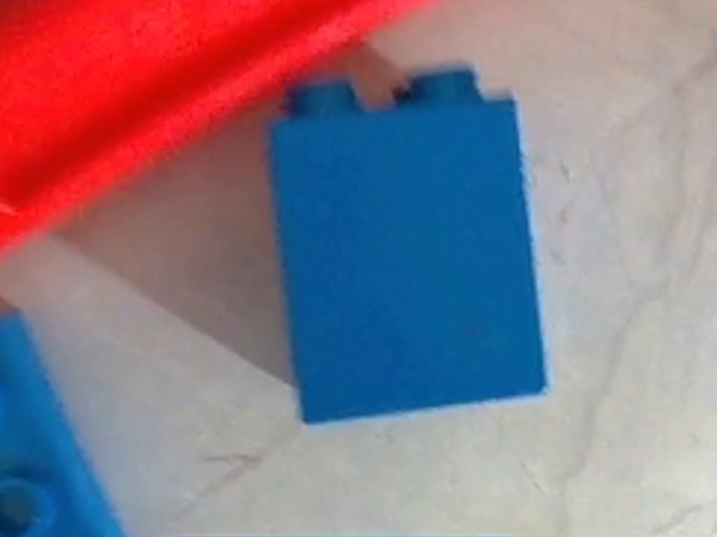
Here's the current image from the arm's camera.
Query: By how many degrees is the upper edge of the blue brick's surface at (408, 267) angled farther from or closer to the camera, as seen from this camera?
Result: 0°
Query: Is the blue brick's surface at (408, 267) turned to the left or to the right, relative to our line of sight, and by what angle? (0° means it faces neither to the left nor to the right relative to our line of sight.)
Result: 9° to the right
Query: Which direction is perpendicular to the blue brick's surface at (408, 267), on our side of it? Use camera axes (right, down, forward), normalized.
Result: (0.11, 0.01, -0.99)
